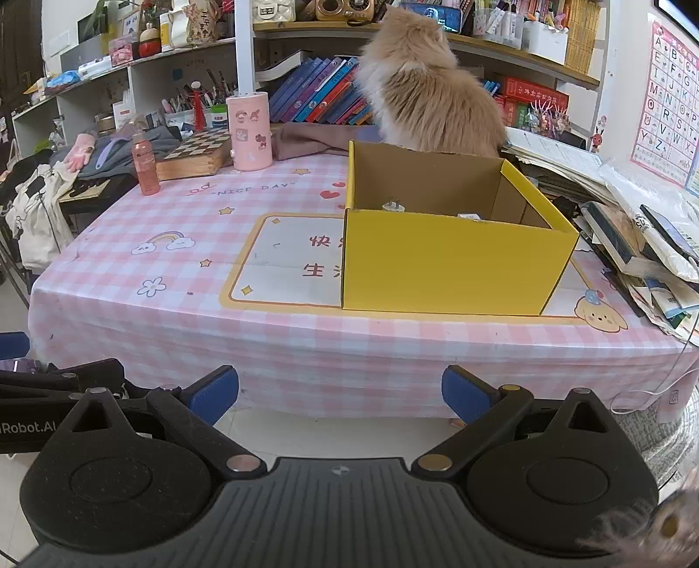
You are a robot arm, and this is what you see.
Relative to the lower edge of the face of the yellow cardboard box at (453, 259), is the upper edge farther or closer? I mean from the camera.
closer
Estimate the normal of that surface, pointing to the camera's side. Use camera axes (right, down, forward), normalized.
x=-0.01, y=0.65, z=-0.76
